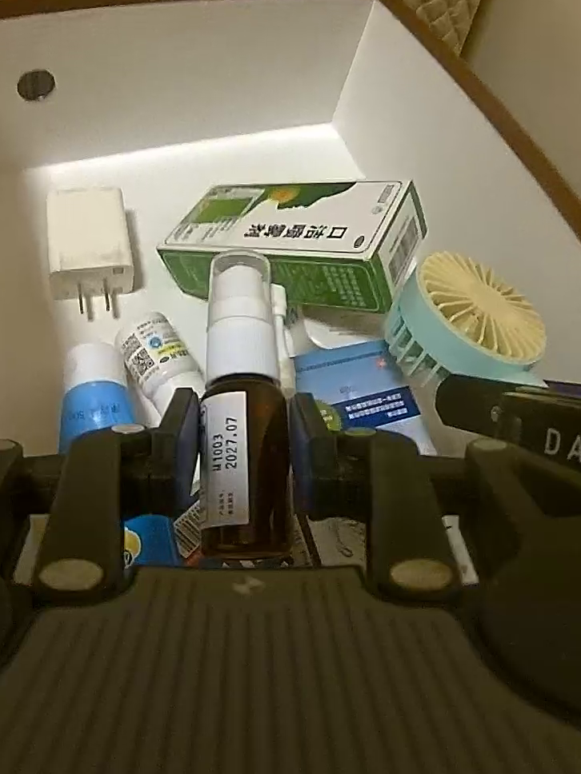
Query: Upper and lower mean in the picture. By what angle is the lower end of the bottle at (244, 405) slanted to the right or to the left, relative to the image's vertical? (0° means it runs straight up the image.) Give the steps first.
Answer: Ends: lower (248, 558); upper (240, 250)
Result: 2° right.
